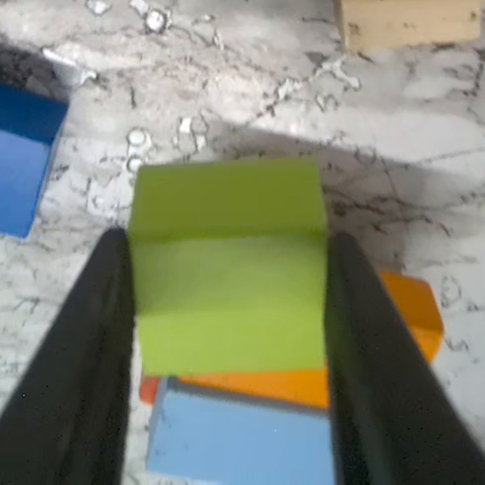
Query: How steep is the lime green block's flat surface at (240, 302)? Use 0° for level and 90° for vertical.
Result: 2°
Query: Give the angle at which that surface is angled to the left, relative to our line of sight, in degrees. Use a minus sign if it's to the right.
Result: -2
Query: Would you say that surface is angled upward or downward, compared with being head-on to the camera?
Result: down
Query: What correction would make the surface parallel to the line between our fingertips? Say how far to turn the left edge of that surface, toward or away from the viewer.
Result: 0°
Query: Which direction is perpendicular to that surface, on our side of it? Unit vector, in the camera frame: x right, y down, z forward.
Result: x=0.02, y=0.72, z=-0.69
